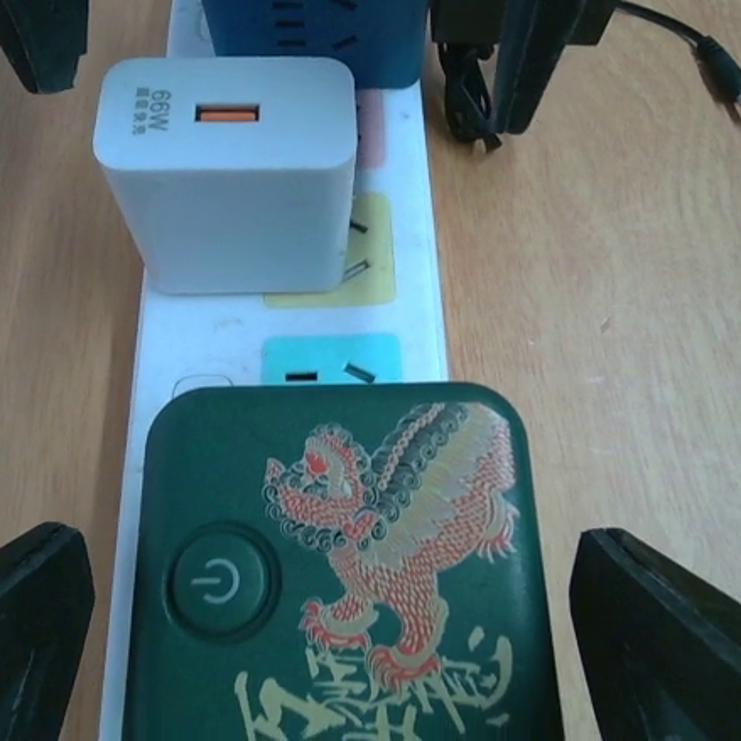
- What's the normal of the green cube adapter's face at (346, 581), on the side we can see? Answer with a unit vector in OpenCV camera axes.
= (0.03, -0.34, -0.94)
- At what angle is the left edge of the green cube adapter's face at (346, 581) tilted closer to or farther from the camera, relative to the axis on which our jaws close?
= farther by 1°
